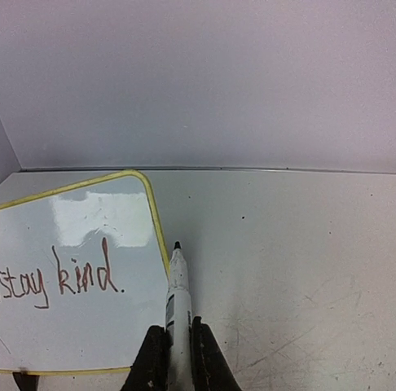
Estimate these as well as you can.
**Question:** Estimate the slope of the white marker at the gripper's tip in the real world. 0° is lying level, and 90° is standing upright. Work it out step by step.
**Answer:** Ends: lower (180, 390); upper (177, 242)
Axis, upper to lower (right, down, forward): x=0.08, y=0.28, z=-0.96
Up: x=-0.12, y=-0.80, z=-0.59
Result: 19 deg

